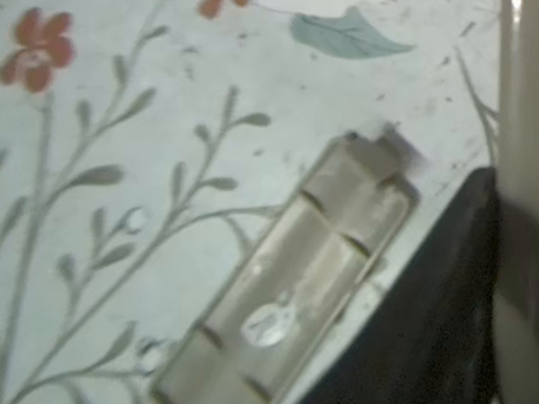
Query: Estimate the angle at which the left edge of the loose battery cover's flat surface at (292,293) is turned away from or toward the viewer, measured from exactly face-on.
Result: 31 degrees away from the viewer
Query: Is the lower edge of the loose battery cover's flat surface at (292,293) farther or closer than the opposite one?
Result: Farther
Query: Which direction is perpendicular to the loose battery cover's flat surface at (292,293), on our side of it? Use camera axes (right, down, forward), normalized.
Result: (-0.54, 0.09, -0.84)
